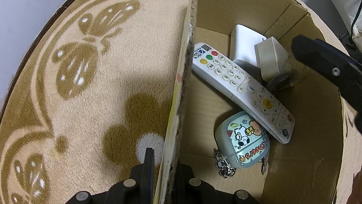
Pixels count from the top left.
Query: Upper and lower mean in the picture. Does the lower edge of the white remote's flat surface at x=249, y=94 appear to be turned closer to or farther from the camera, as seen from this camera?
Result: closer
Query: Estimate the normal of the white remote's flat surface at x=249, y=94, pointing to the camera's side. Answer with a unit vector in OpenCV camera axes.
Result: [0.14, -0.51, -0.85]
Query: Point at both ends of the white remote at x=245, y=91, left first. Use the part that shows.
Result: x=190, y=51 and x=292, y=136
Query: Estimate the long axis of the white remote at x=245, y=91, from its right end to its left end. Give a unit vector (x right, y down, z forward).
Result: [-0.75, -0.61, 0.25]
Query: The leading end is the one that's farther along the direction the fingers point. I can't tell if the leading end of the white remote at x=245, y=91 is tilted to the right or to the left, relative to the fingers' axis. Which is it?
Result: left
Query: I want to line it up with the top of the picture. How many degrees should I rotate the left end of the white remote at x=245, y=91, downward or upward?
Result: turn it 40 deg down
